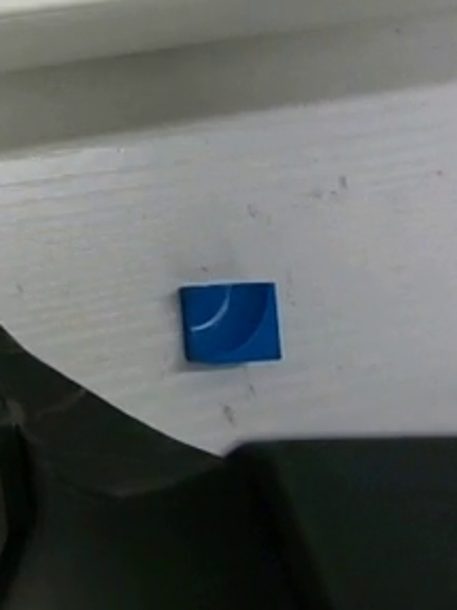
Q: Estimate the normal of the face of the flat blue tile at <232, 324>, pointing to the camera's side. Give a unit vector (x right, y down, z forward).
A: (0.13, -0.08, -0.99)
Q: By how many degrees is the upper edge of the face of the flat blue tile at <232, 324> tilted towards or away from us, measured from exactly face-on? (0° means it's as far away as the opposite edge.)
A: away by 3°
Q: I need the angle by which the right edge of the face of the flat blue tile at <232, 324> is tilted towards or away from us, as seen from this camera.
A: away by 8°
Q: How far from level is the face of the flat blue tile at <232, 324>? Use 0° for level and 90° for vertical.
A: 26°
